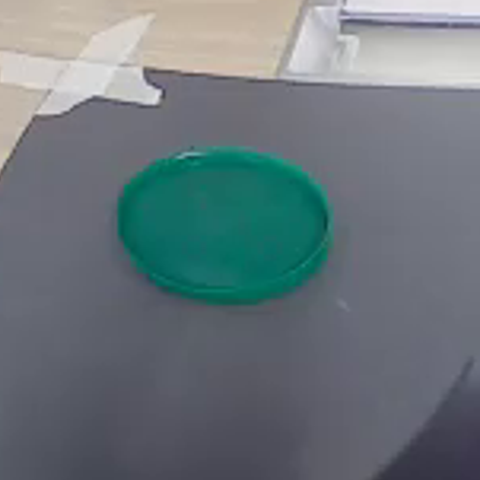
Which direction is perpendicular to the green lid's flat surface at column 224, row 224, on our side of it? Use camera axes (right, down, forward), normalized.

[-0.15, -0.73, -0.67]

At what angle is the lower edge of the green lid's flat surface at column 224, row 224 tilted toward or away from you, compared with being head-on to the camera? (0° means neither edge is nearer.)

48° toward me

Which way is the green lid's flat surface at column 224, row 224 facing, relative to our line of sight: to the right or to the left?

to the left

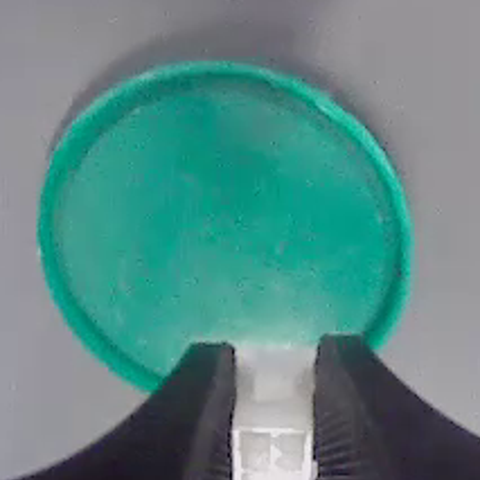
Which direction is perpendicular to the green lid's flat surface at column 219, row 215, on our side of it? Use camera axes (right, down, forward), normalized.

[-0.07, 0.17, -0.98]

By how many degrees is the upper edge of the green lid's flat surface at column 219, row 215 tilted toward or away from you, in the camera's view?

7° toward me

